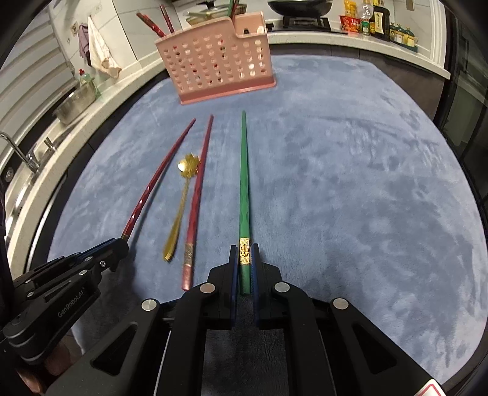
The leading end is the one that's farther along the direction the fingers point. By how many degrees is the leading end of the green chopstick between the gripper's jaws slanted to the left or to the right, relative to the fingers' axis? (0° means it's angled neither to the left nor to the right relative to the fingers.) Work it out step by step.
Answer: Ends: upper column 244, row 111; lower column 245, row 294
Axis, lower to upper (right, down, forward): x=0.00, y=-0.76, z=0.65
Fingers: x=0.00, y=-0.22, z=0.98
Result: left by 1°
